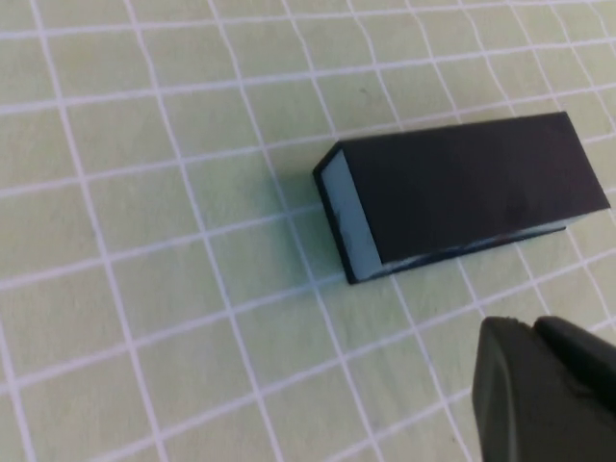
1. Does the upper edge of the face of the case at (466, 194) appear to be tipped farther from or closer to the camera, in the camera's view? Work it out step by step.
Normal (right, down, forward): [0.35, -0.37, -0.86]
Result: farther from the camera
